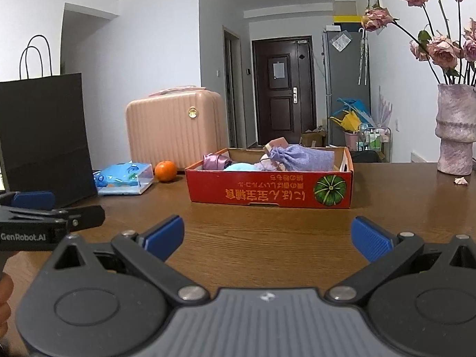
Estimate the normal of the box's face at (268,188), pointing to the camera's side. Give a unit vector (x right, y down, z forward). (-0.34, 0.34, -0.88)
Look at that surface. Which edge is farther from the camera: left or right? left
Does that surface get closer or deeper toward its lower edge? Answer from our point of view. deeper
